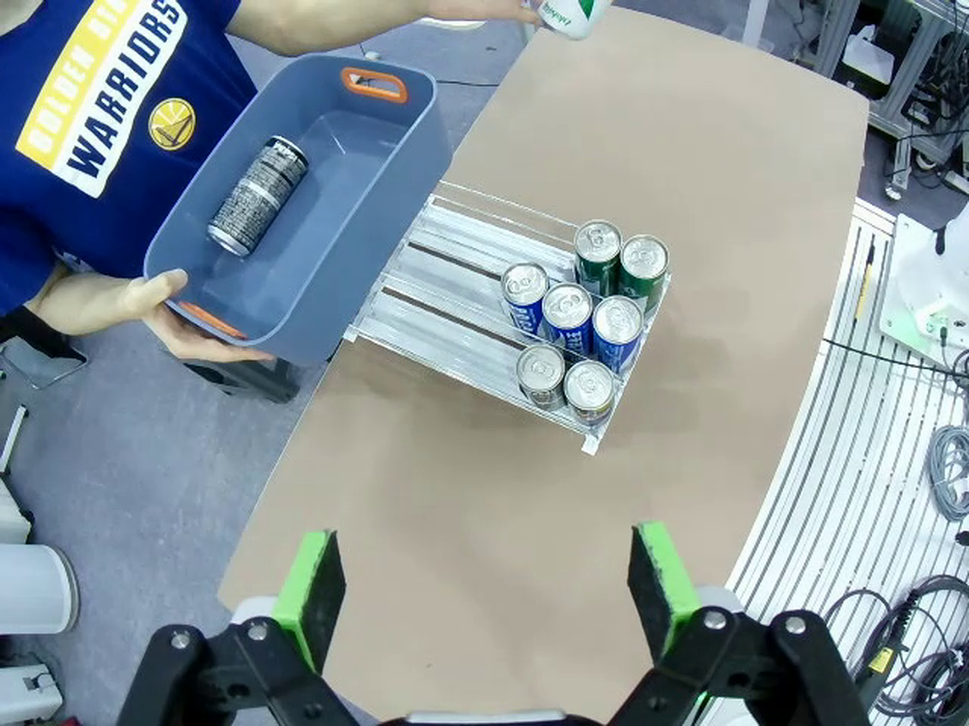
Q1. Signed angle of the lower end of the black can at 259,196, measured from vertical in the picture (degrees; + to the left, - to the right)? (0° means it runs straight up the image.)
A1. 35

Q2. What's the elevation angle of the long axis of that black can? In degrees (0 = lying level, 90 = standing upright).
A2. 0 degrees

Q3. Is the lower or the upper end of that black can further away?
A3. the upper end

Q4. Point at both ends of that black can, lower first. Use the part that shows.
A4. 225,248 and 295,145

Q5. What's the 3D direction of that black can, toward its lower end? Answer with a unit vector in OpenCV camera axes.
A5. x=-0.50, y=0.86, z=-0.13

